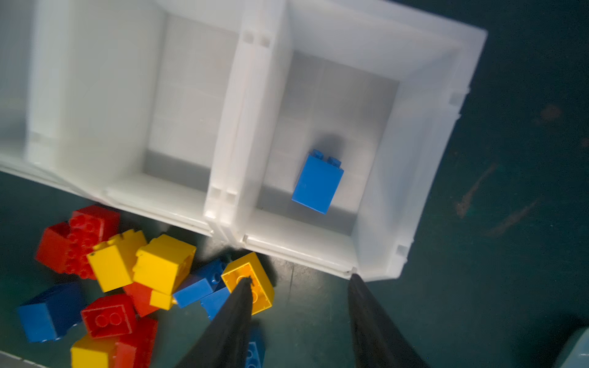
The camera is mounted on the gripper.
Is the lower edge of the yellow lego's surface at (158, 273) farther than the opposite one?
Yes.

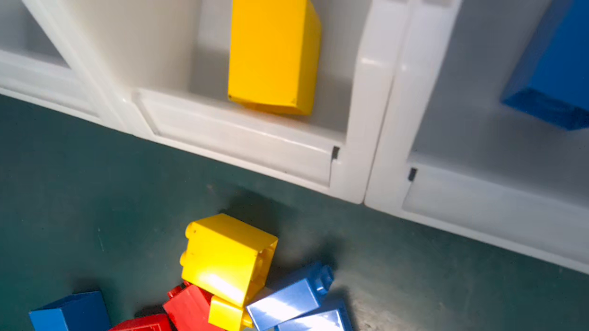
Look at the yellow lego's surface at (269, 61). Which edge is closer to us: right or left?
Right.

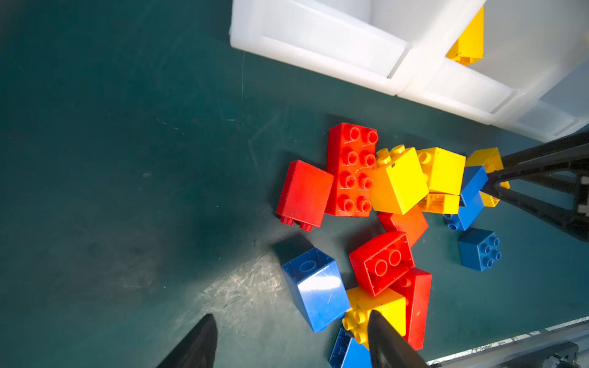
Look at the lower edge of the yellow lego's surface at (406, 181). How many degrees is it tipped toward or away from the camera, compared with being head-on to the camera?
4° away.

